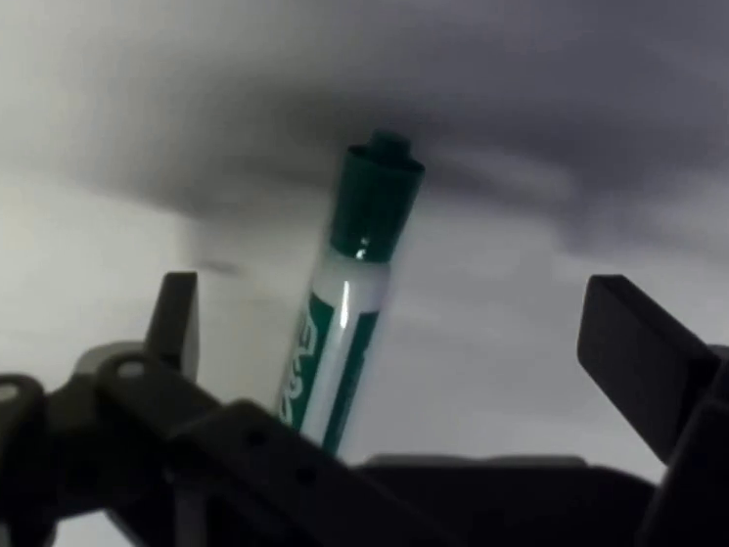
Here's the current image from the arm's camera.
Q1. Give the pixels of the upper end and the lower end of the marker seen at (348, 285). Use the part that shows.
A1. (394, 133) and (302, 442)

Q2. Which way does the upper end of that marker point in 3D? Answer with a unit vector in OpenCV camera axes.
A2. [0.27, -0.87, -0.42]

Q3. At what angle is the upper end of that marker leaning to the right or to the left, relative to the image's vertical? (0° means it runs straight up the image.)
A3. Right by 17°

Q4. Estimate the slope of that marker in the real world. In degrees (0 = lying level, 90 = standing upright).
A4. 2°

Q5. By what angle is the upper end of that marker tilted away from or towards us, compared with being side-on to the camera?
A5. Towards by 27°

